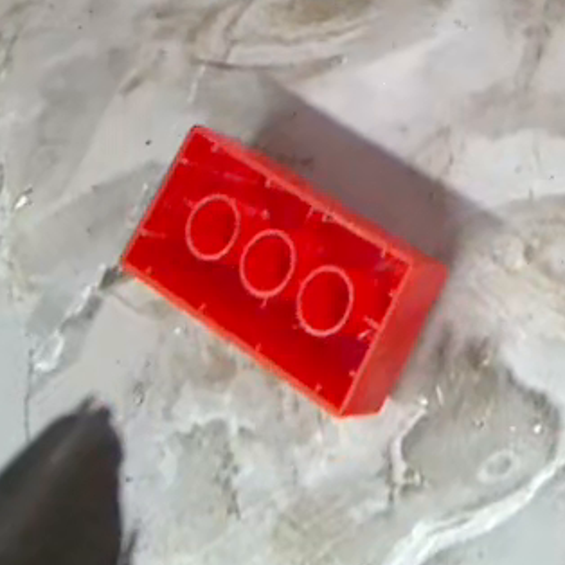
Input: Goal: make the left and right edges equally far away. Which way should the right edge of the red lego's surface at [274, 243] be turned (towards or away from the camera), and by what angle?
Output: Turn it 29° away from the camera.
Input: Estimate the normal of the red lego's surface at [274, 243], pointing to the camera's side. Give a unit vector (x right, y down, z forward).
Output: (-0.48, -0.02, -0.88)
